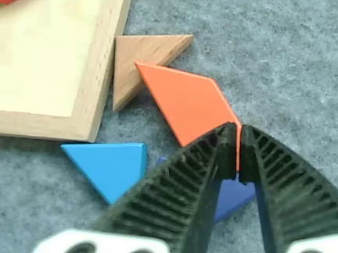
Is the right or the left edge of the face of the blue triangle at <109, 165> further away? Left
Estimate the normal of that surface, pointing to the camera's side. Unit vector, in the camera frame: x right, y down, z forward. [-0.19, -0.20, -0.96]
